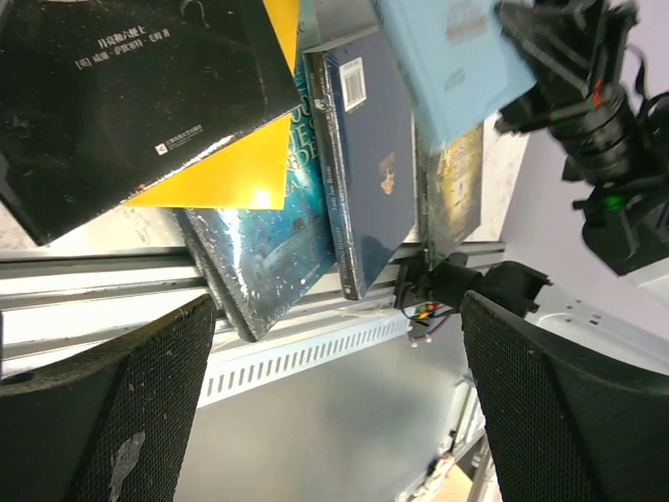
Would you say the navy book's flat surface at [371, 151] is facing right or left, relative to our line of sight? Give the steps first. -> Normal (right, down, forward): [0.85, 0.18, -0.50]
Result: right
